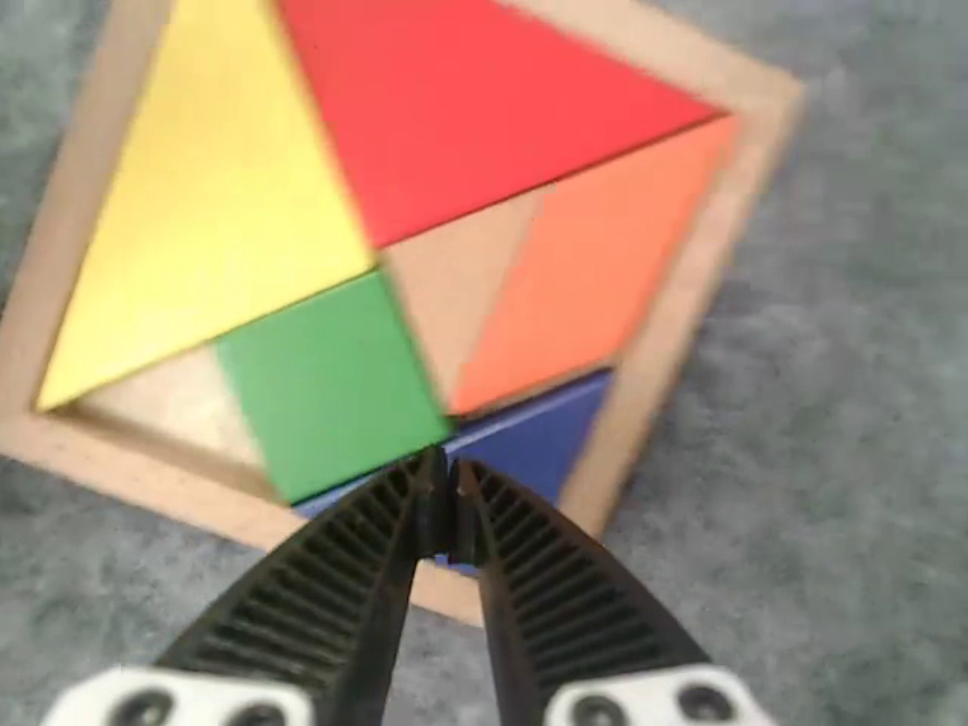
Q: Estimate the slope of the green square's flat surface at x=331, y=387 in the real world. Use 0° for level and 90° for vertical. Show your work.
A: Normal (right, down, forward): [0.02, 0.15, -0.99]
Up: [0.04, 0.15, -0.99]
Result: 1 deg
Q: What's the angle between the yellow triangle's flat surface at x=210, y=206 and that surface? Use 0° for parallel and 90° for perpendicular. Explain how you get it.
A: Normal (right, down, forward): [0.03, 0.18, -0.98]
Other normal: [0.02, 0.15, -0.99]
Result: 2 deg
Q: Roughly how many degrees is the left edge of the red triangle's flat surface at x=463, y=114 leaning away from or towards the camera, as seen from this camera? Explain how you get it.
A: Normal (right, down, forward): [0.05, 0.18, -0.98]
Result: 1 deg towards
